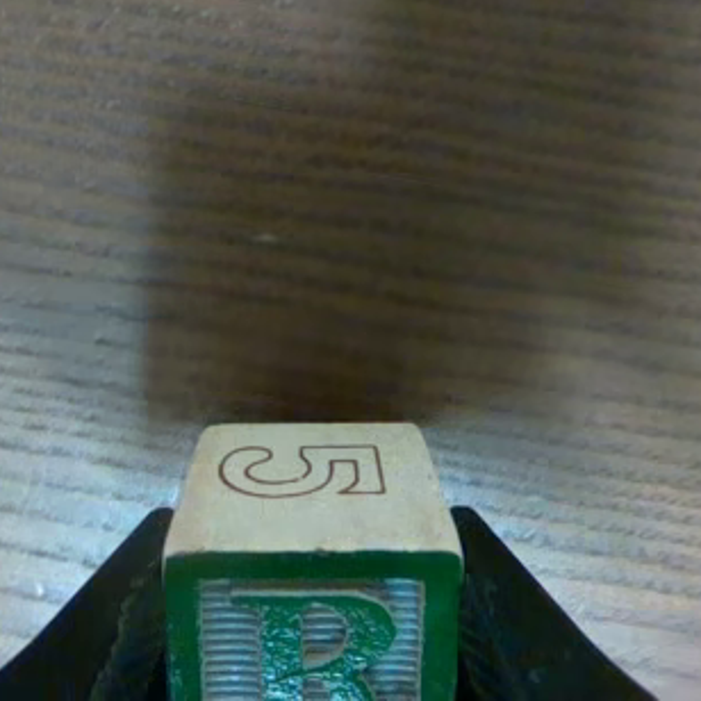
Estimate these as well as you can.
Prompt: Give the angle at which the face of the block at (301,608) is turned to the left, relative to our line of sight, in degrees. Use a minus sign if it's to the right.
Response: 0

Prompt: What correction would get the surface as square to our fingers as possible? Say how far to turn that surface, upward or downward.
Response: turn it 11° down

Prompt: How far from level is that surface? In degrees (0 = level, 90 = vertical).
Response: 5°

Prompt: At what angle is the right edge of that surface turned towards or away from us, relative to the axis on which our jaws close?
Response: 0°

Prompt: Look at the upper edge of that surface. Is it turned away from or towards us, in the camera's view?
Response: towards

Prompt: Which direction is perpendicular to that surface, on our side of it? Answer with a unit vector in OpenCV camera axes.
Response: (0.07, 0.33, -0.94)

